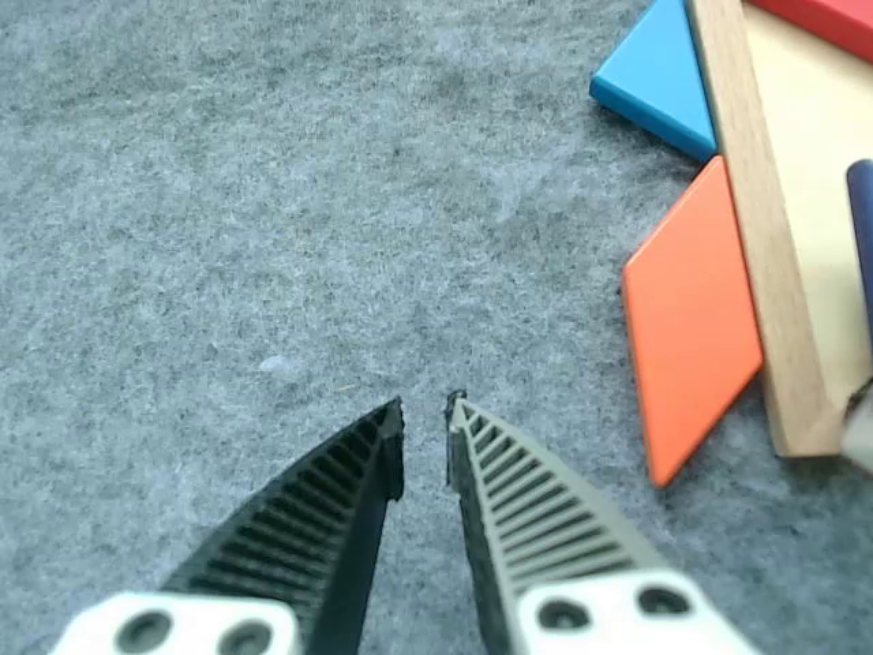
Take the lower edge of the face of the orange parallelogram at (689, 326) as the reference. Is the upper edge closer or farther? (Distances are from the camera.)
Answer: farther
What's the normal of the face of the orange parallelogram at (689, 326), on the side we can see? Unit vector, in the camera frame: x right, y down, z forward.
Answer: [-0.17, -0.21, -0.96]
